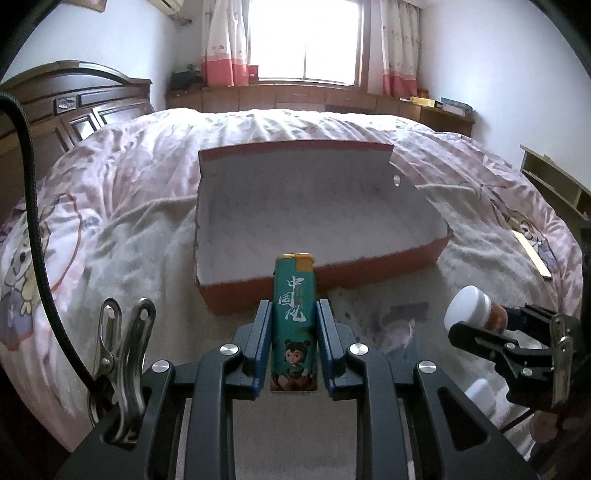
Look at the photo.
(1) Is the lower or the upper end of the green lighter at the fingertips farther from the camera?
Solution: The upper end
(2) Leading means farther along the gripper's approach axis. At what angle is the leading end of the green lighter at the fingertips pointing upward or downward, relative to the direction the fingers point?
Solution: Upward by 41 degrees
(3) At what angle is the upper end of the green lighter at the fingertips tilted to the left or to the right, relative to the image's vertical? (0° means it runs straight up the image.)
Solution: 0 degrees
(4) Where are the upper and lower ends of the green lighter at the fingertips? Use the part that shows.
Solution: (294, 253) and (293, 391)
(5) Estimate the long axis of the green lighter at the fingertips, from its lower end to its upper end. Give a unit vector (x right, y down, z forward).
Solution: [0.00, -0.81, 0.58]
